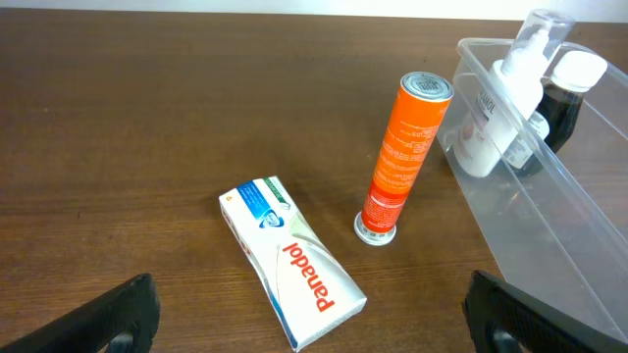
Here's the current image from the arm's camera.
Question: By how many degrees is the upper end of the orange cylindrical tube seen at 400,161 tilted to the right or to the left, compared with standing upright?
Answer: 0°.

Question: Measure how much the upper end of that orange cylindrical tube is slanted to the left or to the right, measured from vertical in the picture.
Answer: To the right by 21°.

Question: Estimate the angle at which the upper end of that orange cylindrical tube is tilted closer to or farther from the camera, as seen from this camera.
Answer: Closer to the camera by 47°.

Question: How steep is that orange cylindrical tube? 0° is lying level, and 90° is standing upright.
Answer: 89°.

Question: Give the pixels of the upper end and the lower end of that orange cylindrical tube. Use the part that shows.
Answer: 433,74 and 368,243

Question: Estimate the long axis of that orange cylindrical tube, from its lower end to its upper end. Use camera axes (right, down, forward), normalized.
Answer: x=0.07, y=-0.66, z=-0.75

